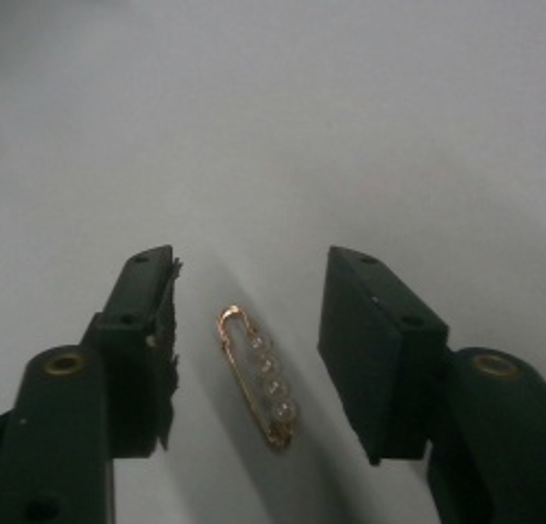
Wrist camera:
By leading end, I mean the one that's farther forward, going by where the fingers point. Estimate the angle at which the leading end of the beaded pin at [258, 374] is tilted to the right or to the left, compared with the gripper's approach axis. 22 degrees left
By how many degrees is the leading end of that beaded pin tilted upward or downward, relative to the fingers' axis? 35 degrees up
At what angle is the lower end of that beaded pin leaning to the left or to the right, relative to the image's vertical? 24 degrees right
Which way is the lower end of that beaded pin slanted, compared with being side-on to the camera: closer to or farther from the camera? Closer
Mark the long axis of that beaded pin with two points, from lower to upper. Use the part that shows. [290, 446] and [228, 306]
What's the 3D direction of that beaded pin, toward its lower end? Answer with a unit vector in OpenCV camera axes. [0.40, 0.75, -0.52]
